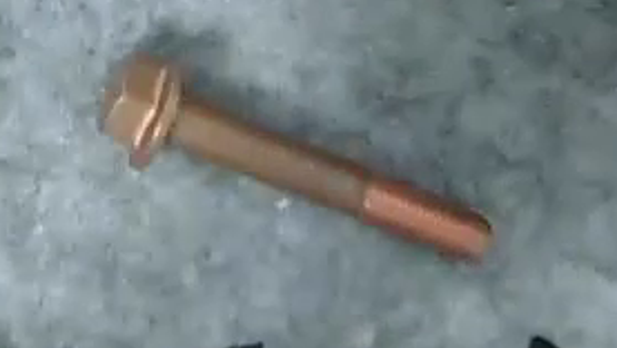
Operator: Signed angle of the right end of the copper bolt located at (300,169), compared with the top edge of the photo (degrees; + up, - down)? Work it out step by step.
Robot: Ends: right (489,242); left (107,94)
Result: -21
